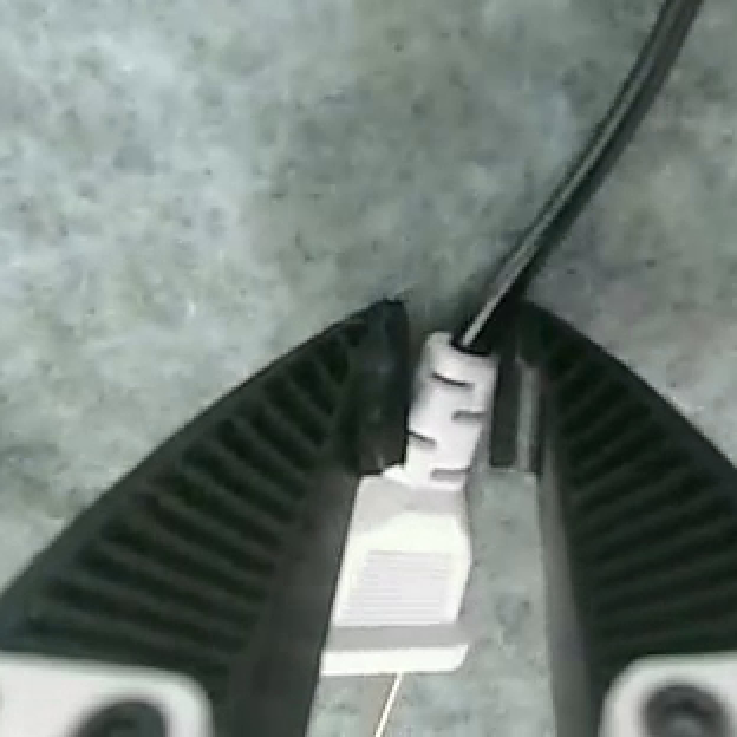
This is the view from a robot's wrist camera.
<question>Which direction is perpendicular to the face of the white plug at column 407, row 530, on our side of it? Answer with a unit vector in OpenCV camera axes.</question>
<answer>[-0.08, 0.51, -0.86]</answer>
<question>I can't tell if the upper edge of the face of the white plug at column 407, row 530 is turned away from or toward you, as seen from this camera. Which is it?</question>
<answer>toward</answer>
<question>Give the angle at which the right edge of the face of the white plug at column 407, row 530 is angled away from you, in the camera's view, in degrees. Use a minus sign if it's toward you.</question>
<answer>-3</answer>
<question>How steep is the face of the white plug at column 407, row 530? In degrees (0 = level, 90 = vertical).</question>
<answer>6°</answer>
